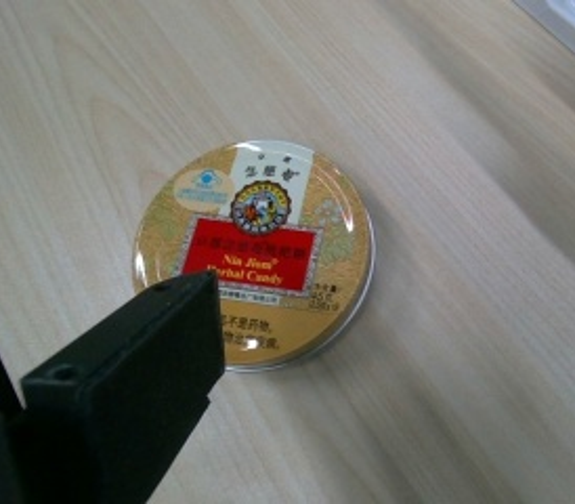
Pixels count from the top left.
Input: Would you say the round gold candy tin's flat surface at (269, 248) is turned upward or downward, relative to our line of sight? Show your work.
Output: Normal (right, down, forward): (-0.24, -0.33, -0.91)
Result: up
